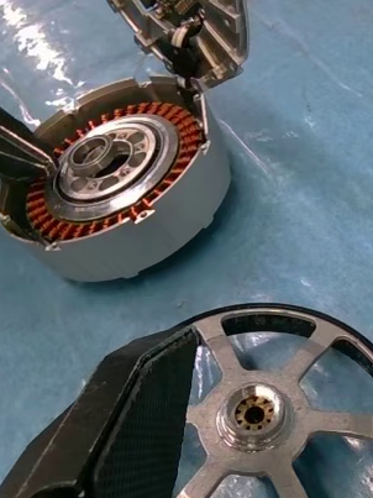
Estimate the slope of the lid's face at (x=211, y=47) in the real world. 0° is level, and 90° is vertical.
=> 75 degrees
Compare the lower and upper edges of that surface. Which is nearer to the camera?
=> upper
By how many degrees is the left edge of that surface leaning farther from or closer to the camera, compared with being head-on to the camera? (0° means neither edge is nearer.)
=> 56 degrees farther
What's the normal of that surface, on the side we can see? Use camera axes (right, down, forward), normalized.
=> (-0.80, 0.48, -0.35)
